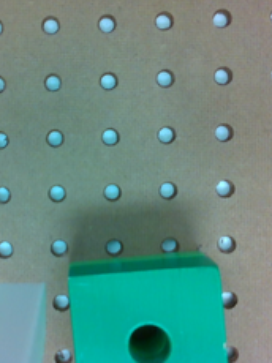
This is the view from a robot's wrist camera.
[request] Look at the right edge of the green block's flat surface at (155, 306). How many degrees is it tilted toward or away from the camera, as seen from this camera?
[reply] Away by 9°.
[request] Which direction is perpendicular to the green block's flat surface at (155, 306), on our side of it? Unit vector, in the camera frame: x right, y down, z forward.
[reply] [0.11, 0.04, -0.99]
